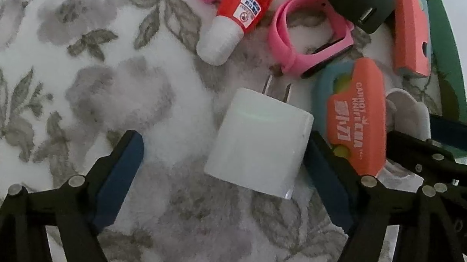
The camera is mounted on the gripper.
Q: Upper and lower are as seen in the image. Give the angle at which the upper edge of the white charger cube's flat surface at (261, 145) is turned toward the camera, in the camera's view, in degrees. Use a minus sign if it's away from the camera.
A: -1
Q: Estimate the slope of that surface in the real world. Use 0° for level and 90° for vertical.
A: 3 deg
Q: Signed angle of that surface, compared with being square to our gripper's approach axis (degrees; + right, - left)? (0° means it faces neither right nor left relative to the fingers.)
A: 0
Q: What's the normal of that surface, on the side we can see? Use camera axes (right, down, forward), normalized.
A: [0.07, -0.07, -0.99]
